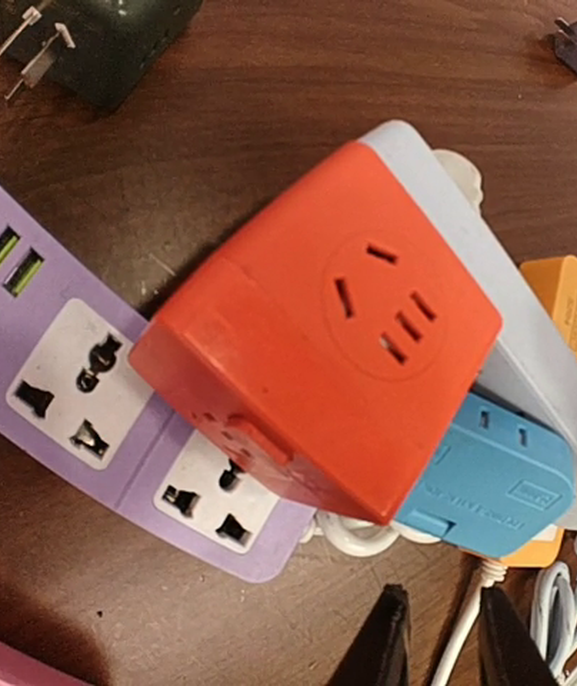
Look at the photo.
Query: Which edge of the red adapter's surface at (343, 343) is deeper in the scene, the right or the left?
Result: the right edge
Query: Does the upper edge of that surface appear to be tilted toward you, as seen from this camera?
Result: no
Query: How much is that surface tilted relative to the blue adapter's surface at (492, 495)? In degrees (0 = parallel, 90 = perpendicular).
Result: 64 deg
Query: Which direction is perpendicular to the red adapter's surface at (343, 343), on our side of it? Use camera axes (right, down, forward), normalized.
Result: [0.40, -0.15, -0.90]
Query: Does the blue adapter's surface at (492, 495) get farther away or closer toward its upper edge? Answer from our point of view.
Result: closer
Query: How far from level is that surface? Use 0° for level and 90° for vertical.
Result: 58 deg
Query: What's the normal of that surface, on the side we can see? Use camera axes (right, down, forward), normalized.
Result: [-0.36, 0.57, -0.74]
